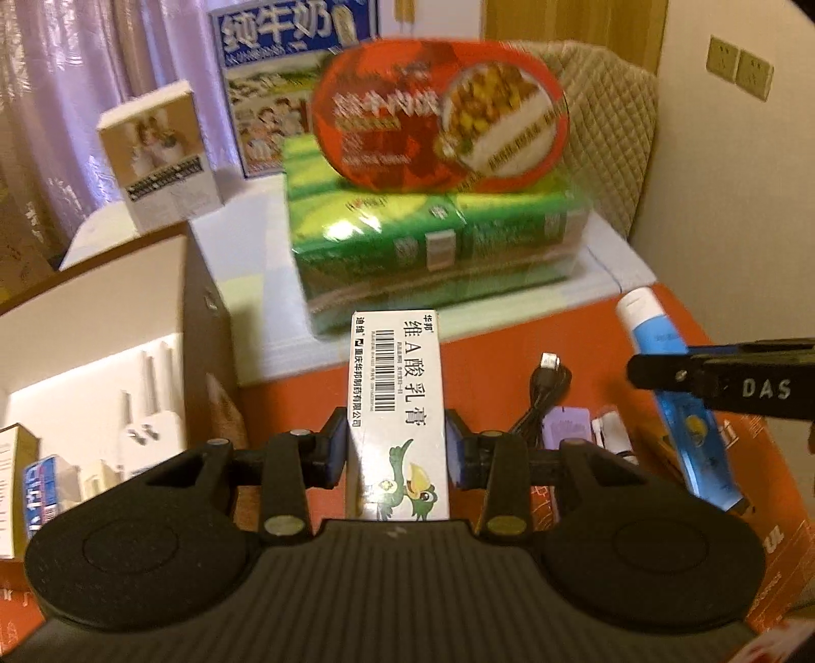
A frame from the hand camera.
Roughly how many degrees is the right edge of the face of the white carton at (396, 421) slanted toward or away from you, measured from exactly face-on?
3 degrees toward me
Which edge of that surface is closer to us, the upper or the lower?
the lower edge
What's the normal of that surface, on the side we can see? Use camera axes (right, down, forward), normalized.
[-0.02, -0.53, -0.85]
